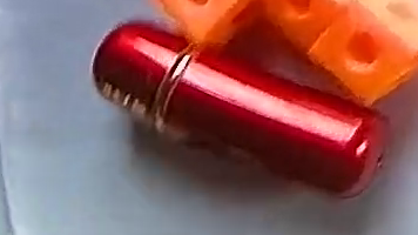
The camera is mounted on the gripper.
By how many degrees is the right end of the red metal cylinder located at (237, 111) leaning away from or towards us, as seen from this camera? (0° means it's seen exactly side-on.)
15 degrees towards

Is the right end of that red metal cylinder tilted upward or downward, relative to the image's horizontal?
down

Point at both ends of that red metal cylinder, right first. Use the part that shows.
(381, 161) and (98, 48)

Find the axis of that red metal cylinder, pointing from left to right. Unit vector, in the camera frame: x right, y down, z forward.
x=0.87, y=0.41, z=-0.28

